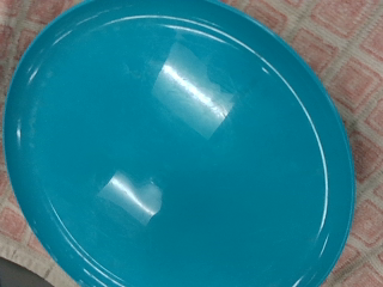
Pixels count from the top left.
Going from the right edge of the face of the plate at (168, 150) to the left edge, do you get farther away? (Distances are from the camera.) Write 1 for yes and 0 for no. 1
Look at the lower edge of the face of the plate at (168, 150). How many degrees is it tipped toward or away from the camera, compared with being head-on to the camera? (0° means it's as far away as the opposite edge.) 21 degrees away from the camera
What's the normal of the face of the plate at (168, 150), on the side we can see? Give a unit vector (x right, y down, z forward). [-0.32, 0.31, -0.89]
